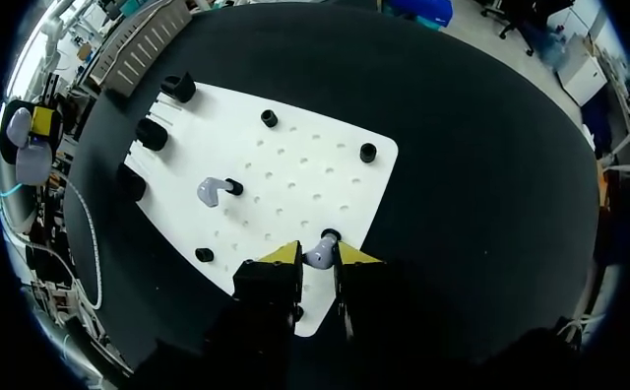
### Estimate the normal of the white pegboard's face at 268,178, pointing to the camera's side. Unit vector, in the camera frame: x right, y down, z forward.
(-0.17, -0.16, -0.97)

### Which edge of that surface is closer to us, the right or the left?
Right.

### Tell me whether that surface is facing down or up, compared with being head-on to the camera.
Up.

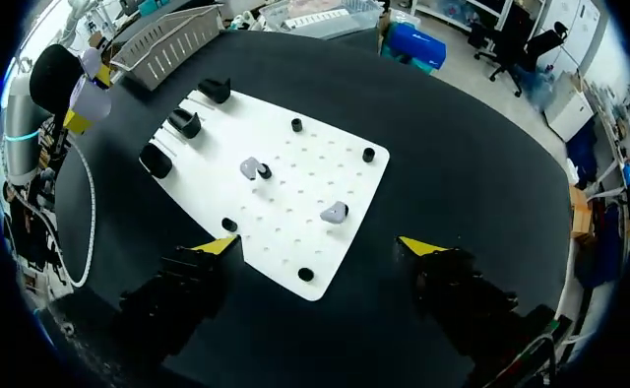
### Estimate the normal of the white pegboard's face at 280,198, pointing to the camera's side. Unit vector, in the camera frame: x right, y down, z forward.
(-0.07, -0.33, -0.94)

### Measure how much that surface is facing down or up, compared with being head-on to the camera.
19 deg up.

